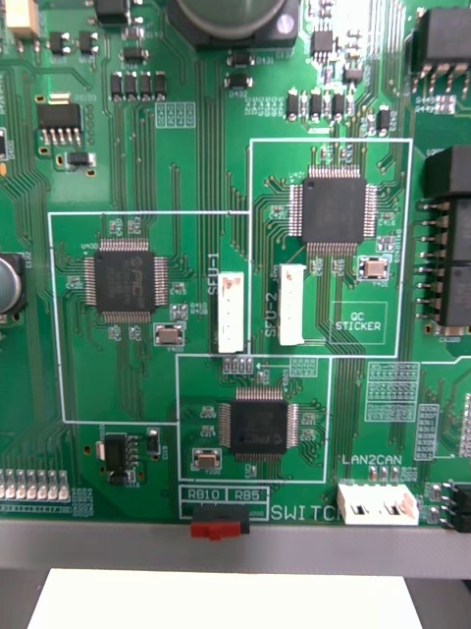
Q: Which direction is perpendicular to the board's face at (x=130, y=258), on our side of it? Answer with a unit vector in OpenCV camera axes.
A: (-0.02, 0.16, -0.99)
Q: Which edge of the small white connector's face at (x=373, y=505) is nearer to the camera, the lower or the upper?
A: Lower.
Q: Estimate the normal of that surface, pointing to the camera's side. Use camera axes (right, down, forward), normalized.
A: (0.01, -0.80, -0.61)
